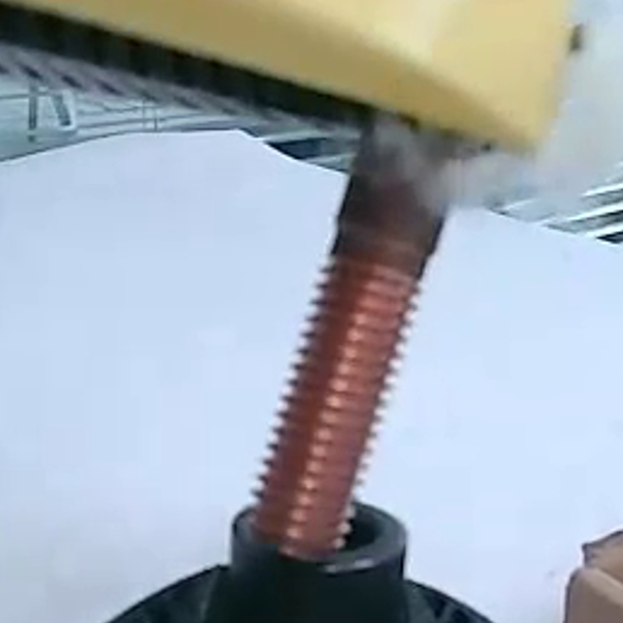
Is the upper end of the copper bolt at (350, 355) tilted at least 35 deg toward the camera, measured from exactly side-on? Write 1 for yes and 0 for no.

0

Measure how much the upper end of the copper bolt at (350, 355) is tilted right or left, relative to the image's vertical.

16 deg right

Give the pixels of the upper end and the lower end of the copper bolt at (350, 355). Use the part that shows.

(410, 149) and (292, 554)

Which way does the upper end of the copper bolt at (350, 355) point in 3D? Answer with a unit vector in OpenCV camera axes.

(0.26, -0.94, -0.23)

